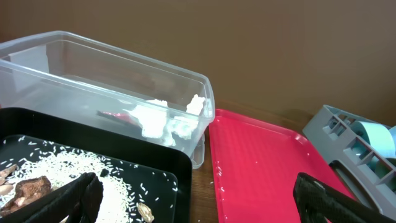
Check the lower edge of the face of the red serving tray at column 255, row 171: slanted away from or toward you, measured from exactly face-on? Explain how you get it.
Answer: Normal (right, down, forward): [0.32, -0.82, -0.48]
Result: Toward me
